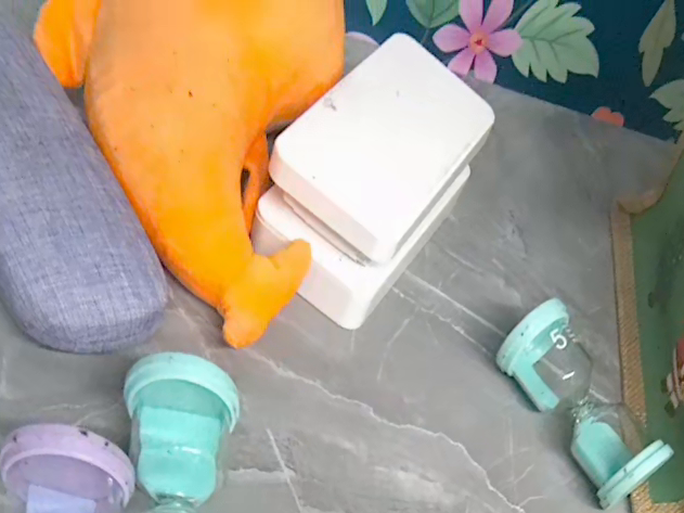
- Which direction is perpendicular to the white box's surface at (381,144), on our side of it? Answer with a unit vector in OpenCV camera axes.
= (0.34, -0.68, -0.65)
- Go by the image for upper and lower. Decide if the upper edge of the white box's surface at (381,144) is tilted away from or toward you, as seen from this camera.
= Away
